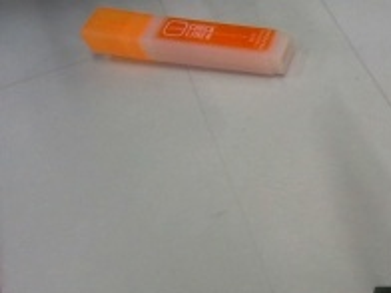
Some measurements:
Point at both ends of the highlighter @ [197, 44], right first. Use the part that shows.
[292, 51] and [82, 35]
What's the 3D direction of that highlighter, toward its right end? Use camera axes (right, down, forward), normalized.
x=0.85, y=0.05, z=-0.53
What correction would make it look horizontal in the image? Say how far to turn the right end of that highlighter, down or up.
Turn it 4 degrees up.
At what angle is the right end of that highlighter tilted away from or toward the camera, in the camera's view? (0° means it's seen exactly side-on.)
33 degrees toward.
